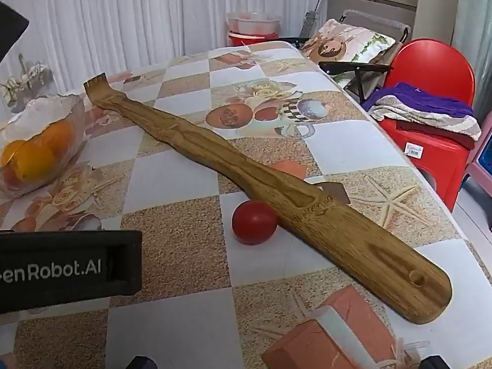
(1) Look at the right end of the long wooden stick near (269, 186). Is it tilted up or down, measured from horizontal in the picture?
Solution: down
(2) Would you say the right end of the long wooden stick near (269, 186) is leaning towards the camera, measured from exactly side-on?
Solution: yes
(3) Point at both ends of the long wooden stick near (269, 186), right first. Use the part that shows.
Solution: (445, 308) and (84, 85)
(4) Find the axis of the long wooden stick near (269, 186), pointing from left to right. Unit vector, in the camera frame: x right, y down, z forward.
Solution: (0.63, 0.42, -0.65)
